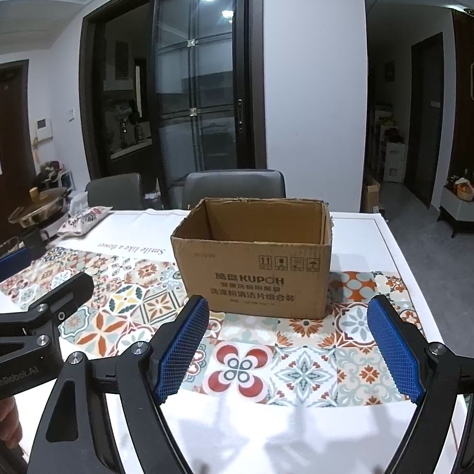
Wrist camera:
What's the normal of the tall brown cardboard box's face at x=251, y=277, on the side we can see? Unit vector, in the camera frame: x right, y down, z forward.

(-0.27, 0.54, -0.80)

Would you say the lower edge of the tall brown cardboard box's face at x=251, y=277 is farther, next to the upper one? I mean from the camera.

yep

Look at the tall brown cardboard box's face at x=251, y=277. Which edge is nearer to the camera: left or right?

right

